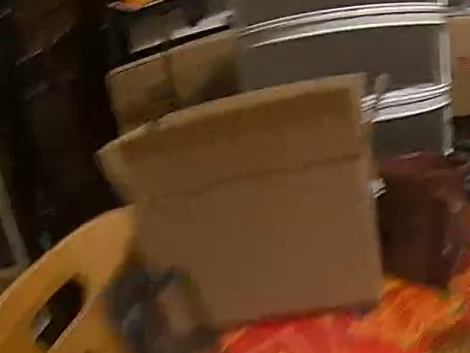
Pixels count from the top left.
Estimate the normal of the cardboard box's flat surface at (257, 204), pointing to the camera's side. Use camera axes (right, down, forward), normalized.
(-0.20, 0.30, -0.93)

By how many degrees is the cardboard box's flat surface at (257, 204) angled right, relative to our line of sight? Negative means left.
-10

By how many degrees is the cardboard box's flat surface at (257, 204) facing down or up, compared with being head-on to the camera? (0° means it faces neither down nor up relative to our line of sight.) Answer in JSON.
{"direction": "down", "degrees": 21}

